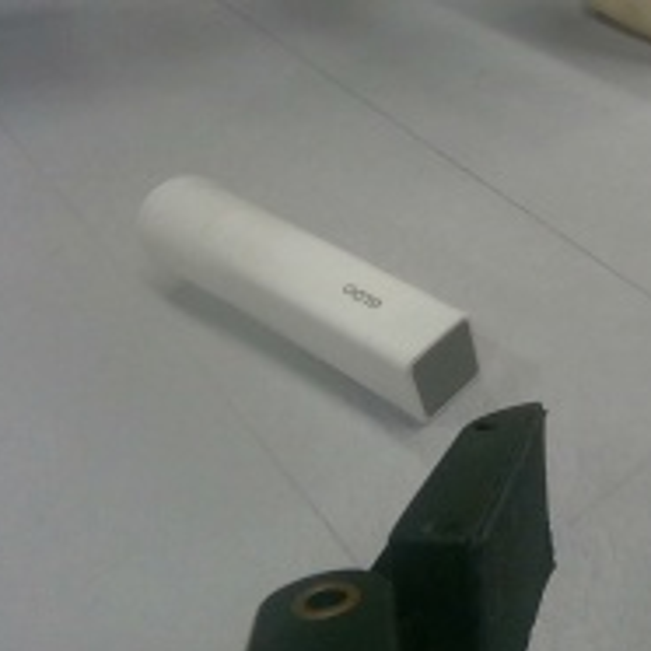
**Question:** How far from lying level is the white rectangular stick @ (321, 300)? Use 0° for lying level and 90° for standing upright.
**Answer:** 2°

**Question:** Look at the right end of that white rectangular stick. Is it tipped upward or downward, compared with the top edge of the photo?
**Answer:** Down

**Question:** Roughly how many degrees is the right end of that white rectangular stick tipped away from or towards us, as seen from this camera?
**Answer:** 44° towards

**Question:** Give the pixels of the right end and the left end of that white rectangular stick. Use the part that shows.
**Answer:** (470, 381) and (143, 203)

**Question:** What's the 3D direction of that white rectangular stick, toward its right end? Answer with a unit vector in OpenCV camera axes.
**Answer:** (0.65, 0.38, -0.66)

